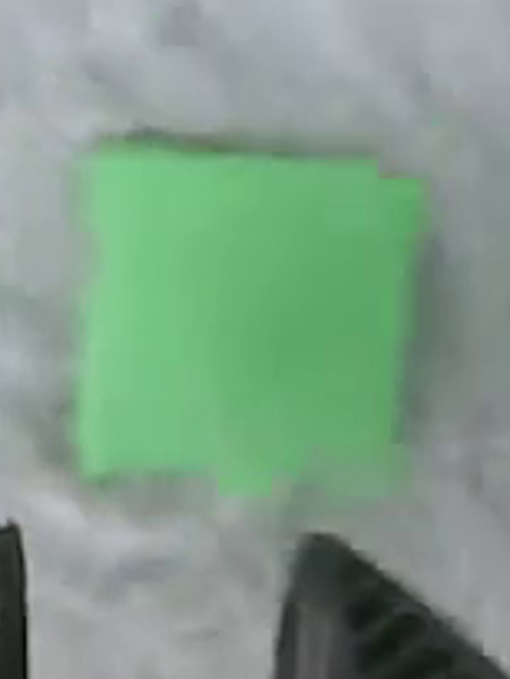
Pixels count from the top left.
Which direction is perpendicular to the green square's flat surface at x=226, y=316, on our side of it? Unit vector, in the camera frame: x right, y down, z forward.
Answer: (0.13, 0.28, -0.95)
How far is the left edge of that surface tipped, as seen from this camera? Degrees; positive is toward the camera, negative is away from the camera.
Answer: 7
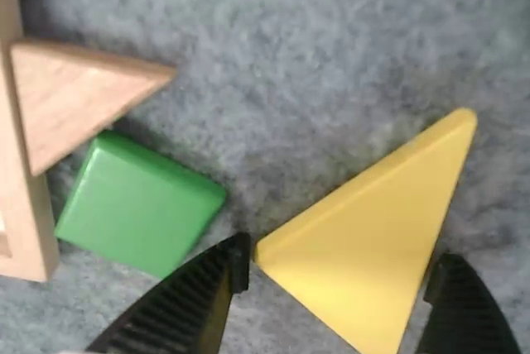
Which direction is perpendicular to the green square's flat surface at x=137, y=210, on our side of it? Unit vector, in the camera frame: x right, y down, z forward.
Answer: (-0.07, 0.51, -0.86)
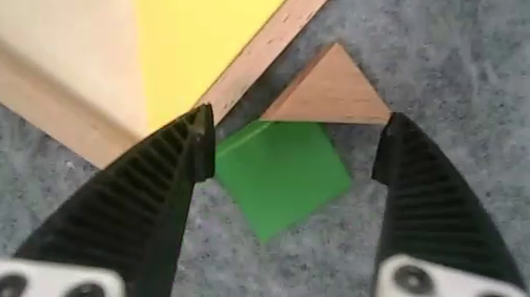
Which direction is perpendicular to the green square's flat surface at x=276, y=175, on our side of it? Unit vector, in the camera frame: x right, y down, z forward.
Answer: (0.18, 0.39, -0.90)
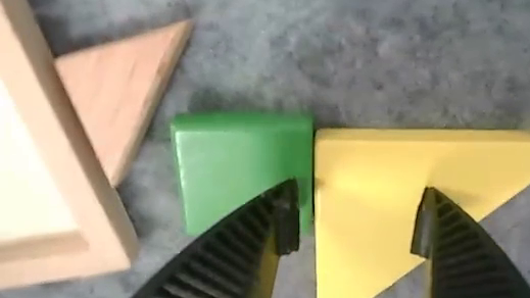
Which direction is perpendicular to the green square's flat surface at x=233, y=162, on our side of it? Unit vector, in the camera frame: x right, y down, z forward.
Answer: (-0.13, 0.48, -0.87)
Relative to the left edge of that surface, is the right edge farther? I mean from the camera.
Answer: no
